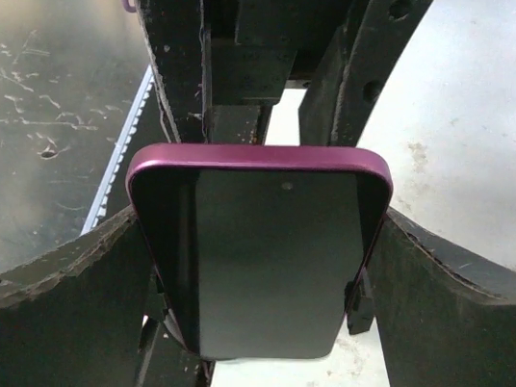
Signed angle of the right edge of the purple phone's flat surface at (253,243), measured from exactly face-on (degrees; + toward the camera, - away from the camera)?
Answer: 2
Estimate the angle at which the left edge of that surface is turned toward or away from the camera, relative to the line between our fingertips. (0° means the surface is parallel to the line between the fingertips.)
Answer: 0 degrees
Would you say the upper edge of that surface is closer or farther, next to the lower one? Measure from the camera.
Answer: Closer
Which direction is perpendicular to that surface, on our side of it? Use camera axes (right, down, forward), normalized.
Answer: x=-0.01, y=0.73, z=-0.68
